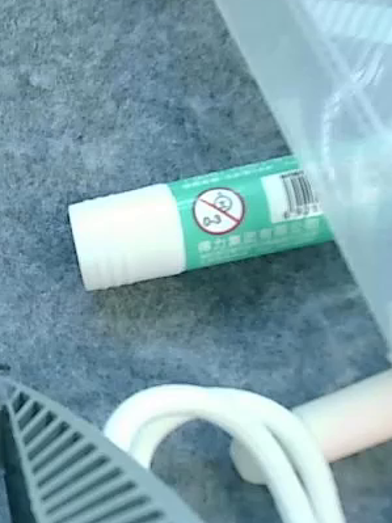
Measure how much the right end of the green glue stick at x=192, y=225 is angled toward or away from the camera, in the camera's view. Away by 10 deg
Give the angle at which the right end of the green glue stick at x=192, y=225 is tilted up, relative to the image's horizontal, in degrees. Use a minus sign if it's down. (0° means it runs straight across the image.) 13
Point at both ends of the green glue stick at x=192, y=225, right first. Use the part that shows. x=324, y=194 and x=76, y=252
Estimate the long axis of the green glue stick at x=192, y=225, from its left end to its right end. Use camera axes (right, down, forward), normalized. (0.96, -0.22, 0.15)
